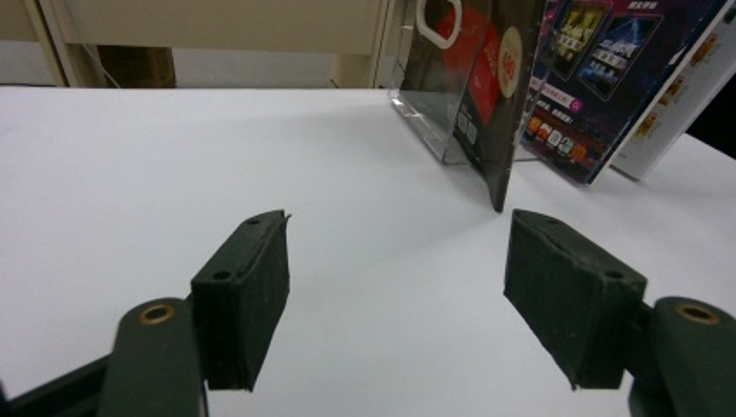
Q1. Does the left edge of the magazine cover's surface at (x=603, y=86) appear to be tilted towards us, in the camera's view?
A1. No.

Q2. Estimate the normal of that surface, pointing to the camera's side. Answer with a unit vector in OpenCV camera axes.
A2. x=-0.87, y=0.03, z=-0.50

